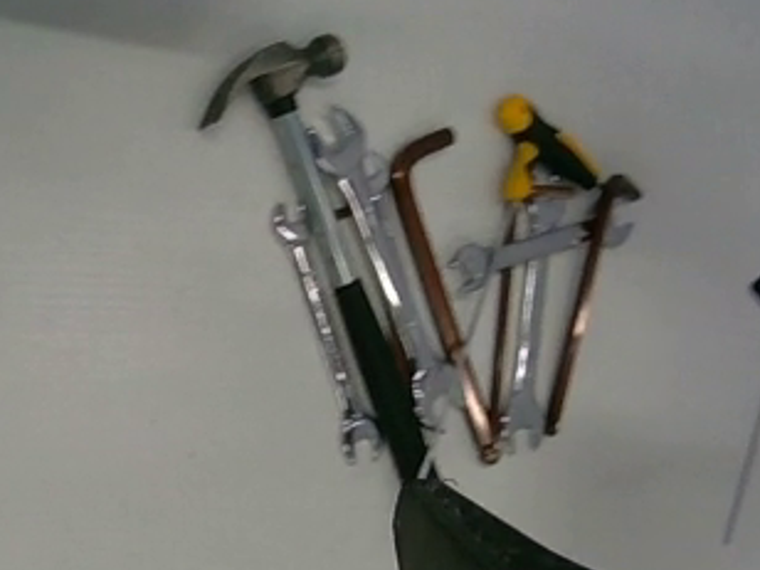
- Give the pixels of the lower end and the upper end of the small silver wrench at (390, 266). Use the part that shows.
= (447, 422) and (331, 107)
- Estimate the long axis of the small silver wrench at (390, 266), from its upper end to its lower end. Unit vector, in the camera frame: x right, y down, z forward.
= (0.35, 0.92, 0.16)
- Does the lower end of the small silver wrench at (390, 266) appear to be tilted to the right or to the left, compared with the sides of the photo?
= to the right
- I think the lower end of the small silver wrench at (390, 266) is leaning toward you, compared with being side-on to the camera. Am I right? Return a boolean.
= false
